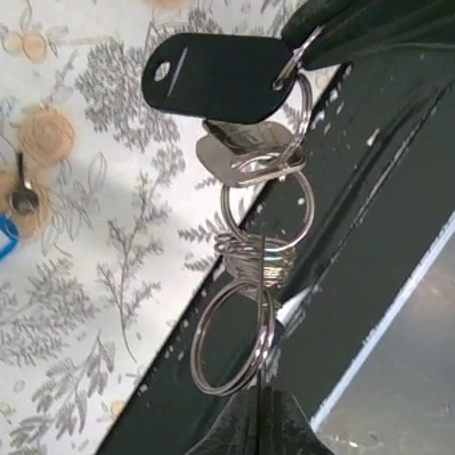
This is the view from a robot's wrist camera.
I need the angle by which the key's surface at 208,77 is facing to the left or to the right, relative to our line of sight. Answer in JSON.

{"direction": "left", "degrees": 39}

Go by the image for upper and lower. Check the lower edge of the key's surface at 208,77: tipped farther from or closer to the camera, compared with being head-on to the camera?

closer

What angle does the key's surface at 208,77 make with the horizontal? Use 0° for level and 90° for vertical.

53 deg

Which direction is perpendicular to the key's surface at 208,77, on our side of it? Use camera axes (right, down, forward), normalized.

(-0.57, -0.14, -0.81)

